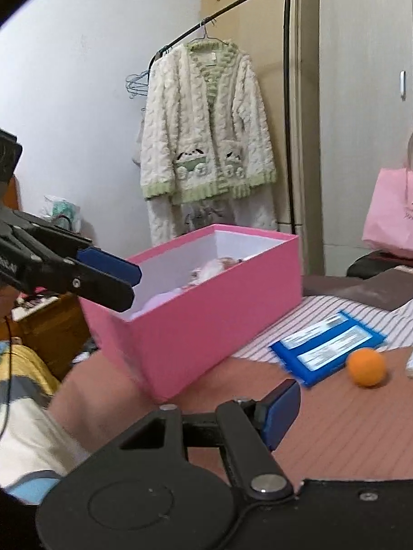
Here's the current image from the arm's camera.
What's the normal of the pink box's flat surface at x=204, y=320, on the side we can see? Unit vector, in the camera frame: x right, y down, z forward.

(0.60, 0.17, -0.78)

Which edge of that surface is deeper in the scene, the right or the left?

right

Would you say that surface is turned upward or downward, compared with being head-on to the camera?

down

